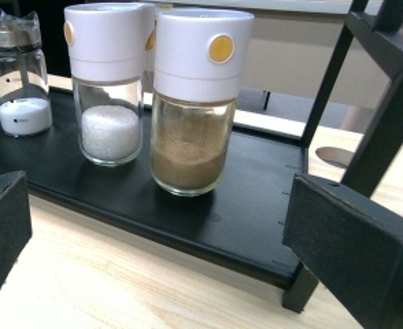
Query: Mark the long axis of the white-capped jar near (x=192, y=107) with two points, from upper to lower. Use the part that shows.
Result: (x=205, y=9) and (x=180, y=194)
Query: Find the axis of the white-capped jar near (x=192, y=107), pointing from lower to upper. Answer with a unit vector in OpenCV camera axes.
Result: [0.14, -0.84, -0.53]
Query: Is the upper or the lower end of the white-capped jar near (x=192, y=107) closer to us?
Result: the upper end
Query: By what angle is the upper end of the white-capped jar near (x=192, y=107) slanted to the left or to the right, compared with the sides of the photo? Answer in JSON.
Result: {"direction": "right", "degrees": 8}
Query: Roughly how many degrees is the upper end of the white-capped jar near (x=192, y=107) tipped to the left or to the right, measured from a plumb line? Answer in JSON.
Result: {"direction": "none", "degrees": 0}
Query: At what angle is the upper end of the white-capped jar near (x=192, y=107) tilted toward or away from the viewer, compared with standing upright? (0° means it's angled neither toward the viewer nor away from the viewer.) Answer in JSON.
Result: {"direction": "toward", "degrees": 1}
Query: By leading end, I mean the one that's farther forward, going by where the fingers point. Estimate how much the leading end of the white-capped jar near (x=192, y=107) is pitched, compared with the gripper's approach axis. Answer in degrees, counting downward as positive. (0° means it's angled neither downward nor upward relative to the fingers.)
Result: 75
